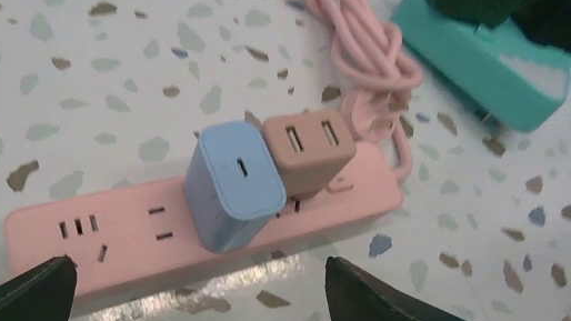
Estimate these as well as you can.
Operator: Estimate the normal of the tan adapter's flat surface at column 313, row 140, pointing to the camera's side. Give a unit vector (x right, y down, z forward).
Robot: x=0.36, y=-0.46, z=-0.81
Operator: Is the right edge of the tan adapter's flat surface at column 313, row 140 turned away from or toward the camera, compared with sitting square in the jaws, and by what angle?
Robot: away from the camera by 13°
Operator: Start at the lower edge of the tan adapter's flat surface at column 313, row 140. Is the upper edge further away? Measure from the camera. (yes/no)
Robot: yes
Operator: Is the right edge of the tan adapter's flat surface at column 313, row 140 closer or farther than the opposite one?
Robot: farther
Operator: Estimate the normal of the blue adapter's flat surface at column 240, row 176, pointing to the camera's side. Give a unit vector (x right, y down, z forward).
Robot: x=0.34, y=-0.46, z=-0.82
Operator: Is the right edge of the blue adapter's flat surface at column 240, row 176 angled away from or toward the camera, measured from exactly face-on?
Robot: away from the camera
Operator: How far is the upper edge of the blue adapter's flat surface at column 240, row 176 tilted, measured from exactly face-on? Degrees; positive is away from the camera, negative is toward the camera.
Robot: 26
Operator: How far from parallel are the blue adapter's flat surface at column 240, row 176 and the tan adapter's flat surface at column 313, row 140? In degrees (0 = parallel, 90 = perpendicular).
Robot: 1°
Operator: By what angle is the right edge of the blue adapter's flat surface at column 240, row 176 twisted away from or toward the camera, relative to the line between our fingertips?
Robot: away from the camera by 12°
